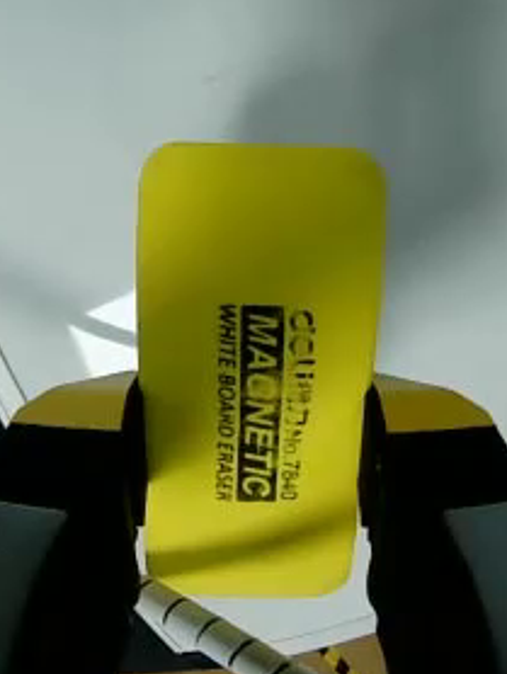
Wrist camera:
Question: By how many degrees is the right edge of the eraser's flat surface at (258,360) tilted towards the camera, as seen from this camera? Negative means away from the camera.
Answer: -3

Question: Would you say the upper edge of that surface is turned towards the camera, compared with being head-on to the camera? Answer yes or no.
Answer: yes

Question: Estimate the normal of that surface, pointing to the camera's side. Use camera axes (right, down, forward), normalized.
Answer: [0.04, 0.21, -0.98]

